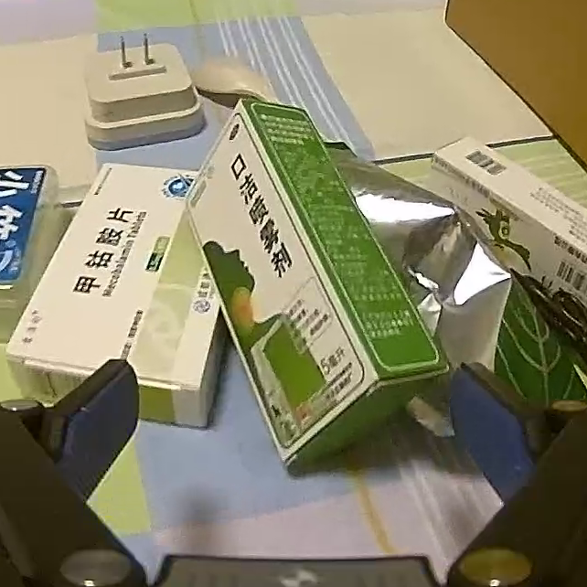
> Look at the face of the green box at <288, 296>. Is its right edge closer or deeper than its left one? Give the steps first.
Normal (right, down, forward): [-0.78, 0.01, -0.62]
Result: Closer
